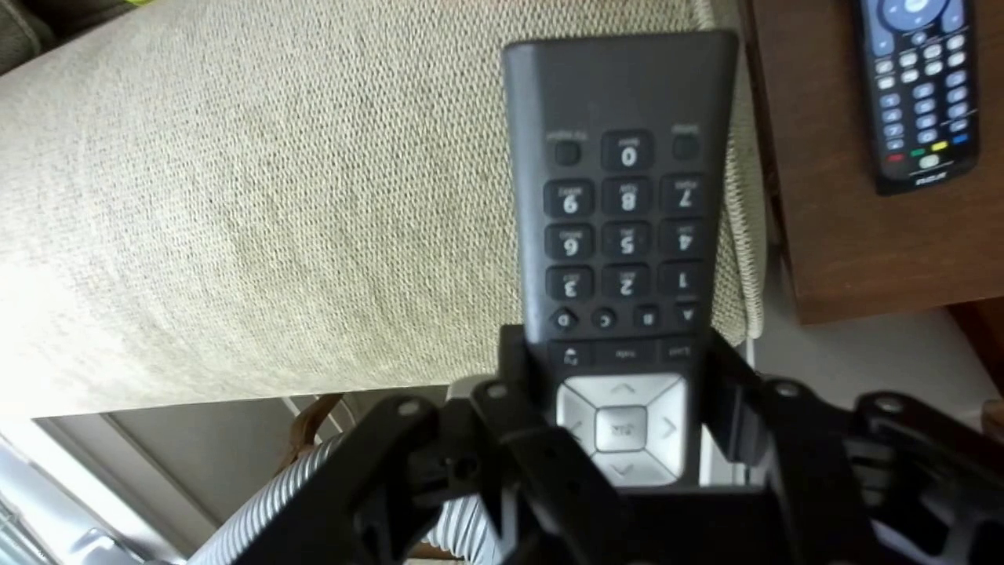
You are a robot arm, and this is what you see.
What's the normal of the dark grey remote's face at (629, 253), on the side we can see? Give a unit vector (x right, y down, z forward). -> x=-0.05, y=0.37, z=-0.93
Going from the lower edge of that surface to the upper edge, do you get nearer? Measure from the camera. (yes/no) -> Yes.
